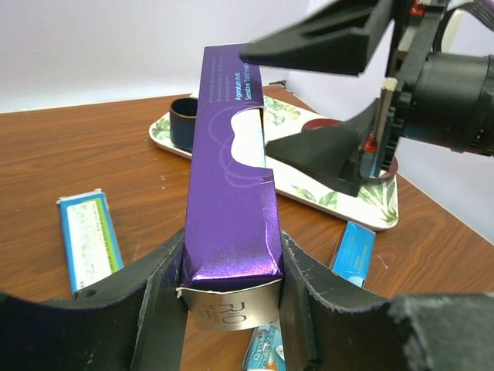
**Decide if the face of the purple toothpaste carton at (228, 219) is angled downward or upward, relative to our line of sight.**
Up.

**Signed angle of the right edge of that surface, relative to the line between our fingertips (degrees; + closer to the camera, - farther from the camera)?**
2

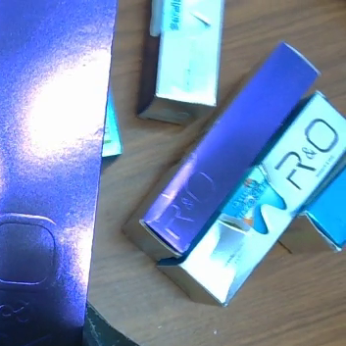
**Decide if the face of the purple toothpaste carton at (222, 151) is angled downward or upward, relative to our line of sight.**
Up.

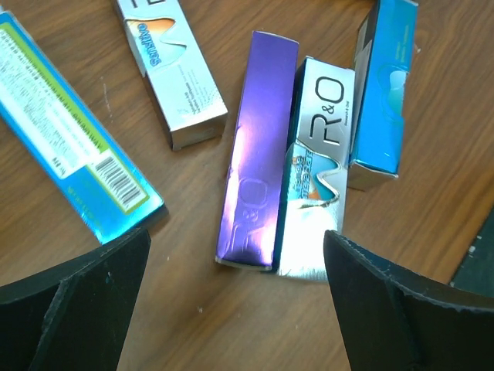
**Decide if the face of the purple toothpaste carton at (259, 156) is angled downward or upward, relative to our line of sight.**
Up.

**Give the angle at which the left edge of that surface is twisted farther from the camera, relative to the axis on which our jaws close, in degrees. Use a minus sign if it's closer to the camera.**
-10

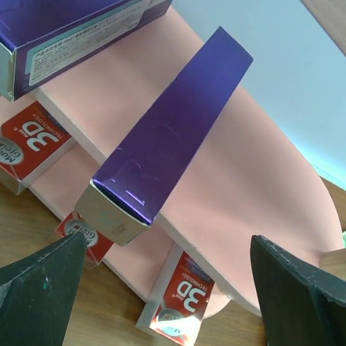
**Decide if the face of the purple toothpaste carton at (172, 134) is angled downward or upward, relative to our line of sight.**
Up.

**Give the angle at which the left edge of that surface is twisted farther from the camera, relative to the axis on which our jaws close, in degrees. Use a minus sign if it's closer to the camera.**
-30

